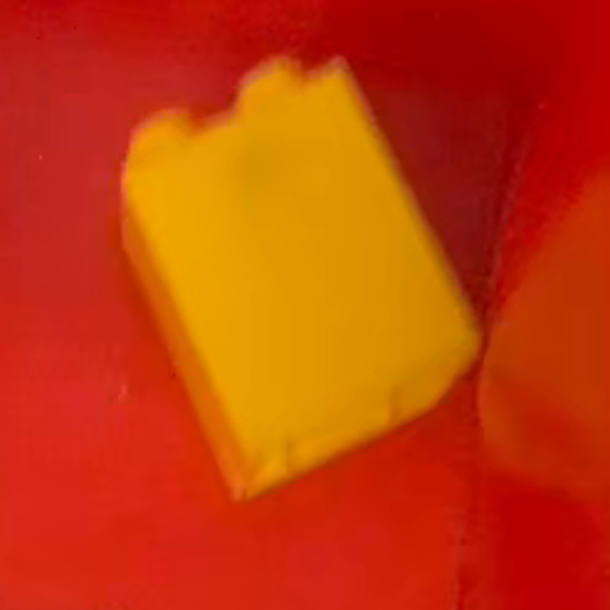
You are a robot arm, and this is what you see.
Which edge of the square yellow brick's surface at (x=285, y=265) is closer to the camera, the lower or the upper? the lower edge
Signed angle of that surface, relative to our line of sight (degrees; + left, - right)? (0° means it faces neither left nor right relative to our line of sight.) -3
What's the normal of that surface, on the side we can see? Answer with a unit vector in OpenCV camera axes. x=0.05, y=-0.23, z=-0.97
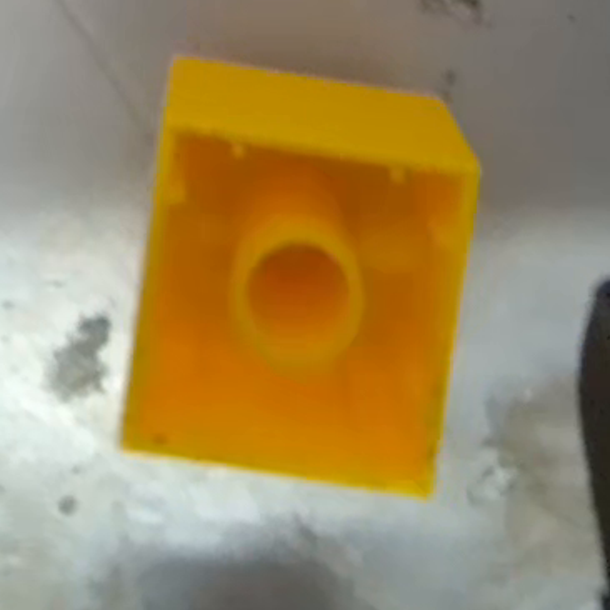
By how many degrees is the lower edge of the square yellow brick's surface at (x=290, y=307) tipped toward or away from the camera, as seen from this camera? away from the camera by 26°
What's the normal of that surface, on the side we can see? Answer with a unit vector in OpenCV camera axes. x=0.04, y=0.44, z=-0.90
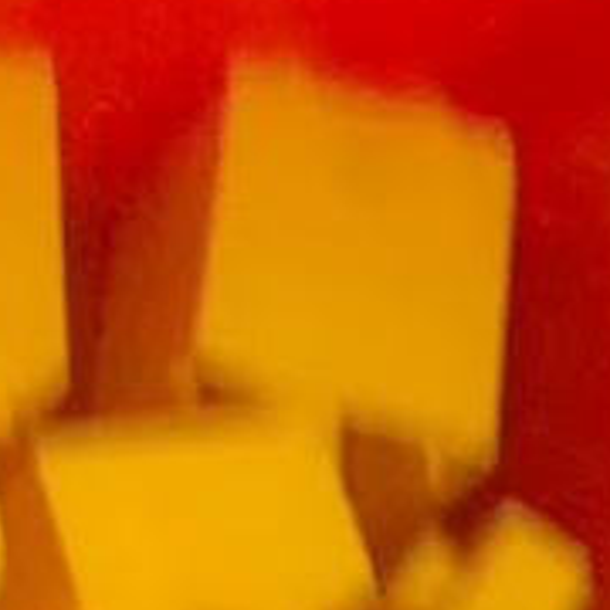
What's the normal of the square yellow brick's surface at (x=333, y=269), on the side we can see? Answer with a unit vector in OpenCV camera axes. x=0.42, y=-0.51, z=-0.75
